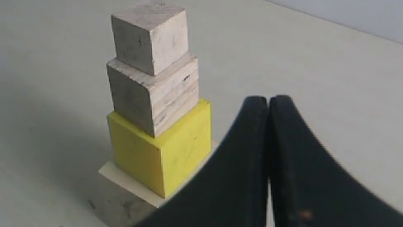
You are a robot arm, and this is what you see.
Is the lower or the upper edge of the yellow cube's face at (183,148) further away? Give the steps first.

Normal (right, down, forward): (0.77, 0.42, -0.48)
Result: lower

